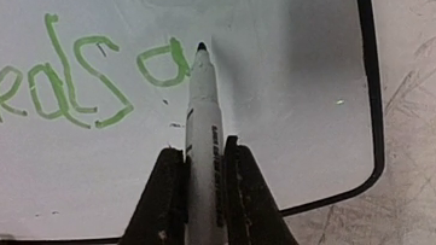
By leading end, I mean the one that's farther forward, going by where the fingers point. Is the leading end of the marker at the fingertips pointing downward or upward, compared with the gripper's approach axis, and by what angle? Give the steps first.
Ends: upper (204, 42); lower (205, 244)
Axis, lower to upper (right, down, forward): [-0.03, -0.51, 0.86]
Fingers: [-0.03, -0.76, 0.65]
Result: 18° down.
